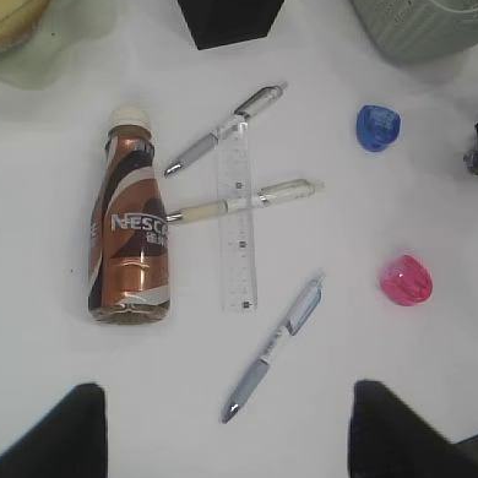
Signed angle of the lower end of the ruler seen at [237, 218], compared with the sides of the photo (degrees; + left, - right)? -3
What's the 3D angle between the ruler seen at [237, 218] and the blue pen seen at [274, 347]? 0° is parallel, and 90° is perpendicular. 40 deg.
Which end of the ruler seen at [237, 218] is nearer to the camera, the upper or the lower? Lower.
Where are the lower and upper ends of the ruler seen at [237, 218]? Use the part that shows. [242, 312] and [232, 122]
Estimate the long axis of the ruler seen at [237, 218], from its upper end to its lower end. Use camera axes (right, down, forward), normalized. [0.05, 0.96, -0.27]
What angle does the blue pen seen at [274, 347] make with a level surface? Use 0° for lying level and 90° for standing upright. 1 deg.
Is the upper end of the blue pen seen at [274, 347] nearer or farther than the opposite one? Farther.
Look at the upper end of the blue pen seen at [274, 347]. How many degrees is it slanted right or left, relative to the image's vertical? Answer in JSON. {"direction": "right", "degrees": 35}
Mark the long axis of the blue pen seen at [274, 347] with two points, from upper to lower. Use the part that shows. [325, 274] and [222, 421]
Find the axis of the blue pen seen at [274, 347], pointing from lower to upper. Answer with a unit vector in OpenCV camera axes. [0.56, -0.70, 0.43]
